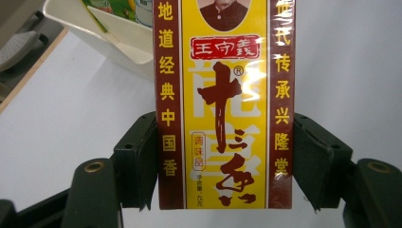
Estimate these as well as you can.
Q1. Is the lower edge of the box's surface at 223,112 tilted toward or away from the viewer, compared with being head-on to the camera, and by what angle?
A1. Away from the viewer by 7°.

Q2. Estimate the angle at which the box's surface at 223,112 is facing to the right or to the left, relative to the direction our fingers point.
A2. To the left by 1°.

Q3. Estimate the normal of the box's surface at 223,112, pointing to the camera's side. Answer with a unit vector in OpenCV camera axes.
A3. x=-0.03, y=0.12, z=-0.99

